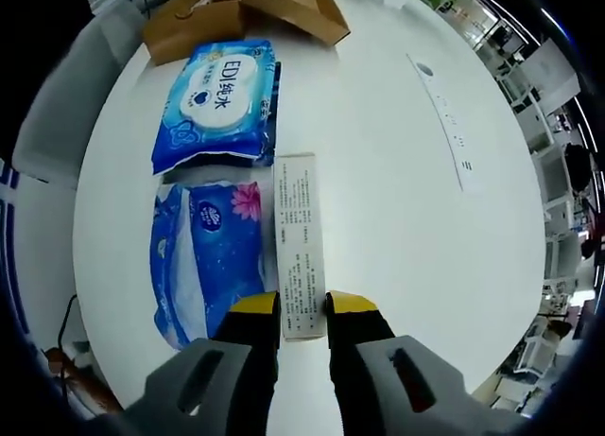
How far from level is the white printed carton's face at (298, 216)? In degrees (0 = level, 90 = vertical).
7°.

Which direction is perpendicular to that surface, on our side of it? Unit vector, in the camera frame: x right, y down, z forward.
[0.01, -0.09, -1.00]

